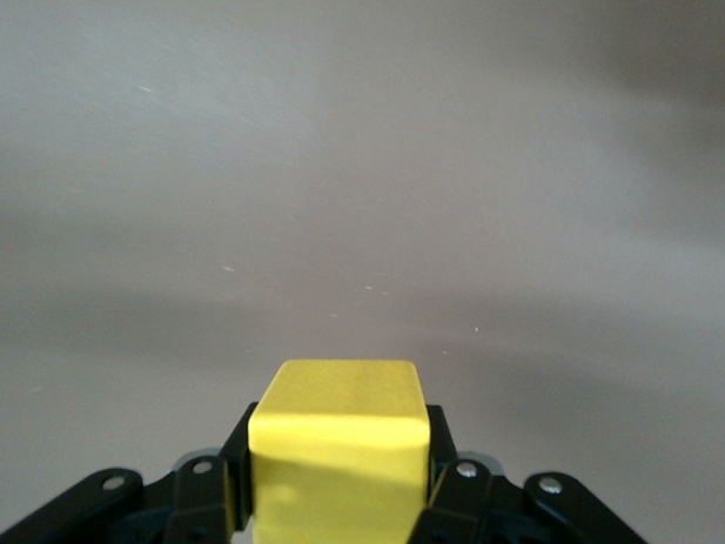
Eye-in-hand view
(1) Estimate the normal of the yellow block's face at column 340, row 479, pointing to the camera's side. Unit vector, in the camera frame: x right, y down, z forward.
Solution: (-0.03, 0.17, -0.99)
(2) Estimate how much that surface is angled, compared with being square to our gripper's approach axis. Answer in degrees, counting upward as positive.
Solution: -2
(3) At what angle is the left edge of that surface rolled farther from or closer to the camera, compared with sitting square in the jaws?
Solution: 0°
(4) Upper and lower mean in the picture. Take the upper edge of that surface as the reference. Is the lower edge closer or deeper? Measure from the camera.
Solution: deeper
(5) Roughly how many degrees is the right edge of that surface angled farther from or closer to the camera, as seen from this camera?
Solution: 5° closer
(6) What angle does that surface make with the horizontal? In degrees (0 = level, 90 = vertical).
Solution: 2°
